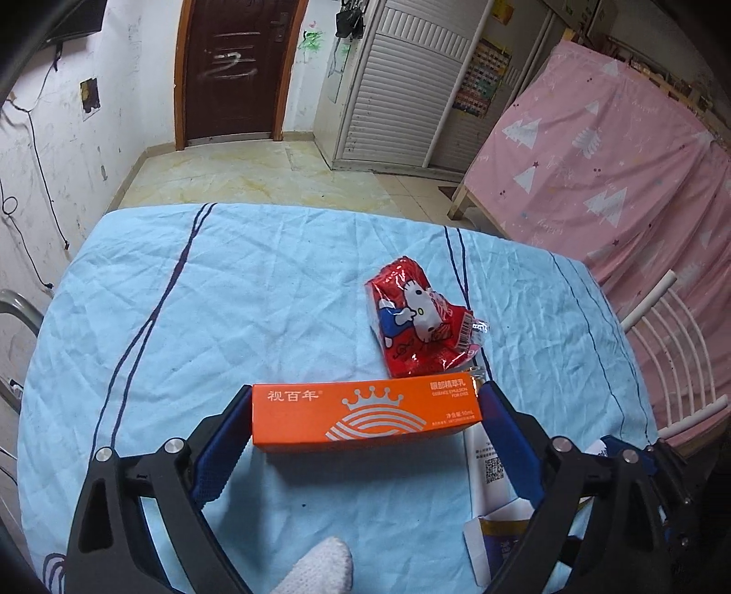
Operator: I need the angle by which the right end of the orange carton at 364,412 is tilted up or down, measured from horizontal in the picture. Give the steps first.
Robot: Ends: right 478,397; left 250,415
Result: Up by 5°.
